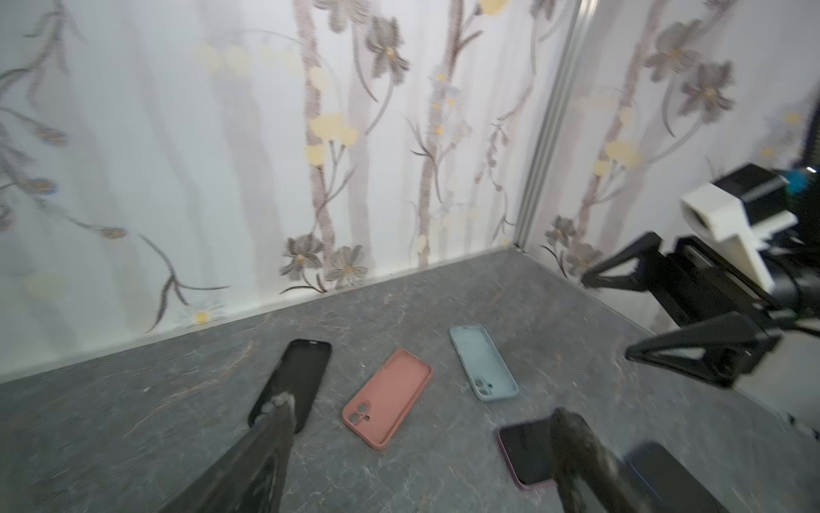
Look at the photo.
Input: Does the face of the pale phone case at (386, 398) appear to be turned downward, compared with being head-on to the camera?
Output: No.
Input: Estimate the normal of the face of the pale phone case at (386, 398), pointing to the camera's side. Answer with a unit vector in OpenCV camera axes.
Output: x=0.10, y=-0.86, z=-0.50
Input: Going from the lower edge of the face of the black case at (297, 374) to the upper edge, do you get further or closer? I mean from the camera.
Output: Further.
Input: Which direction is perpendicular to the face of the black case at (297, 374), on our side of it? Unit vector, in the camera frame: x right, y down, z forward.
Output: x=0.10, y=-0.86, z=-0.50
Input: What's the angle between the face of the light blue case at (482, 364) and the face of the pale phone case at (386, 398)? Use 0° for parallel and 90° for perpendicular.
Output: 0°.
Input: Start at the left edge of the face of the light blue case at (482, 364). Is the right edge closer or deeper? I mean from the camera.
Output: Deeper.
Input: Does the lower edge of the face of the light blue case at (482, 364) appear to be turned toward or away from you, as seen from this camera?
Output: Toward me.
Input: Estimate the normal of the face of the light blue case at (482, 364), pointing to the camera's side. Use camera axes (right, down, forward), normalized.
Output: x=0.10, y=-0.86, z=-0.49
